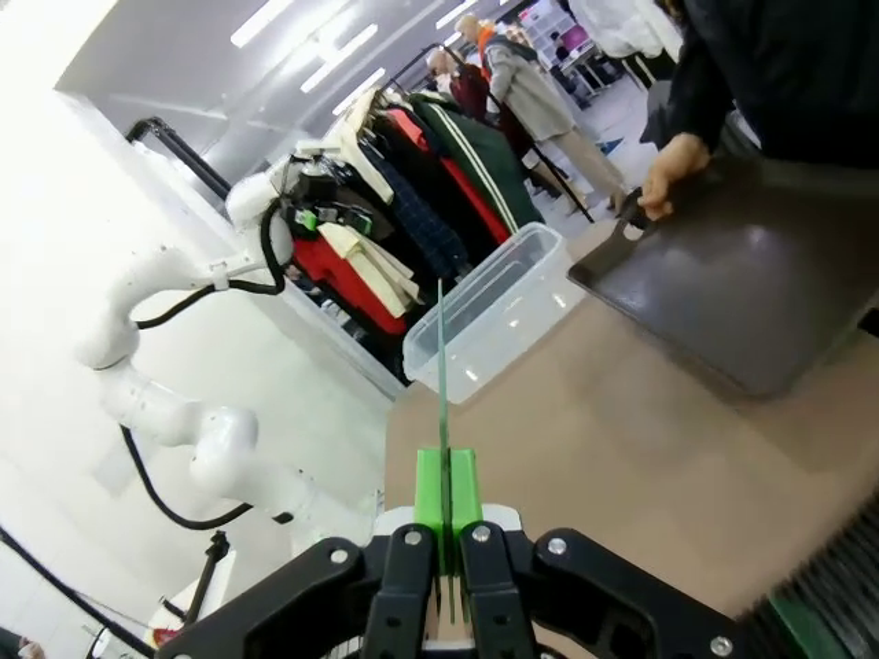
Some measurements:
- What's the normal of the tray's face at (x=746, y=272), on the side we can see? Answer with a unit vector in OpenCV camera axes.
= [-0.69, -0.65, -0.32]
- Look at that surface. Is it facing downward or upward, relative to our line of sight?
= Up
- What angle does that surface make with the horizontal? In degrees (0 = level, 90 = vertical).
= 3 degrees
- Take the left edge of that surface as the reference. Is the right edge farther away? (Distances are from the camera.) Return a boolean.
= False
